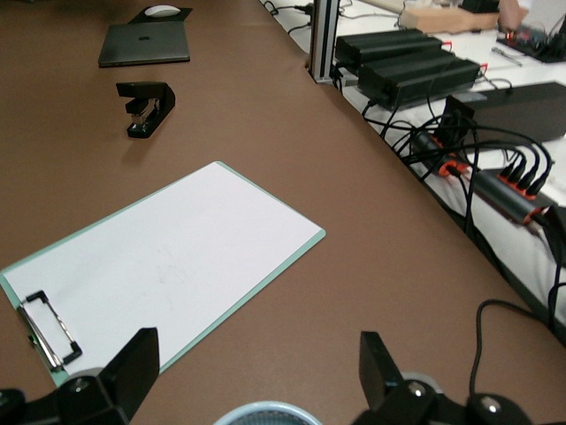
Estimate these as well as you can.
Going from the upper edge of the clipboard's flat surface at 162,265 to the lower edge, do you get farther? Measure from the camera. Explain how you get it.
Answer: Normal (right, down, forward): (0.03, -0.73, -0.68)
Result: no
